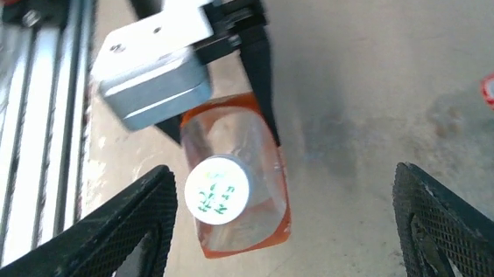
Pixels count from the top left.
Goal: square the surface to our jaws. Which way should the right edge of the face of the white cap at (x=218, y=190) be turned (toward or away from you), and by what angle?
turn it toward me by 4 degrees
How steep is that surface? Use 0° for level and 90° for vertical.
16 degrees
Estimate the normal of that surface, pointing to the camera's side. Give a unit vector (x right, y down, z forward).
(-0.05, 0.03, -1.00)
